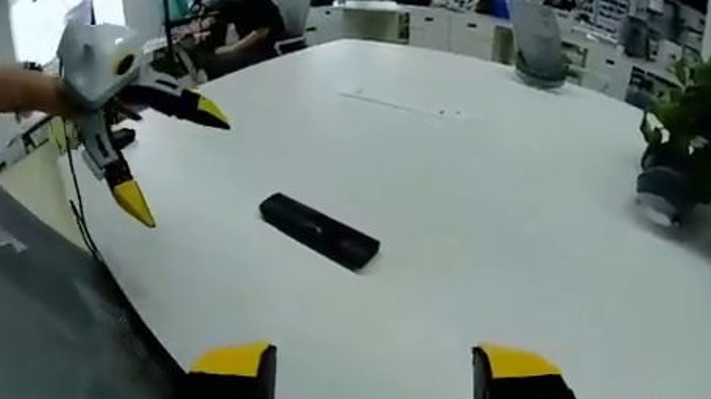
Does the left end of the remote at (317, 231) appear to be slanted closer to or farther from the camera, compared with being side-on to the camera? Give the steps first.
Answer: Ends: left (262, 201); right (373, 260)
Axis, right to left (right, down, forward): x=-0.80, y=-0.35, z=0.48
Result: farther from the camera
